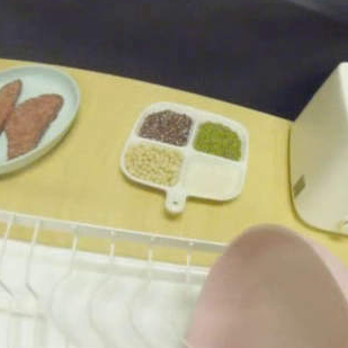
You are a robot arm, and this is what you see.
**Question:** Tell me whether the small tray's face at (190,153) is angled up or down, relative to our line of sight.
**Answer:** Up

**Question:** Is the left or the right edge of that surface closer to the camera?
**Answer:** Left

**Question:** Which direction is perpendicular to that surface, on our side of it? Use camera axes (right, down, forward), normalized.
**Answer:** [0.19, -0.64, -0.74]

